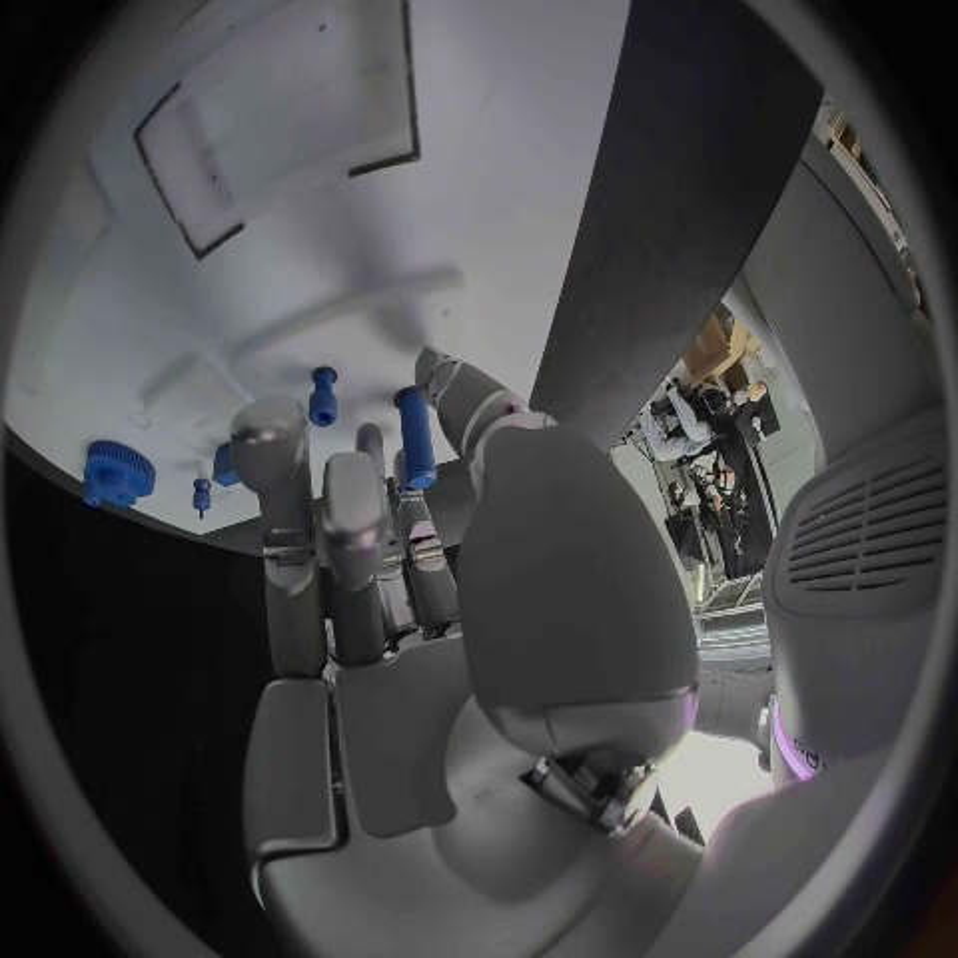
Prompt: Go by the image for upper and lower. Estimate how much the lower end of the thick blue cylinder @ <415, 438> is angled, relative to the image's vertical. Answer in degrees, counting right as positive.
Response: 8

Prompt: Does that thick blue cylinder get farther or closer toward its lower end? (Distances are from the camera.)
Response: closer

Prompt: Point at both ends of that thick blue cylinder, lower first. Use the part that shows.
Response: <422, 488> and <409, 387>

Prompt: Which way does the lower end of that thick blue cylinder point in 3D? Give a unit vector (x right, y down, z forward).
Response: [0.24, 0.92, -0.30]

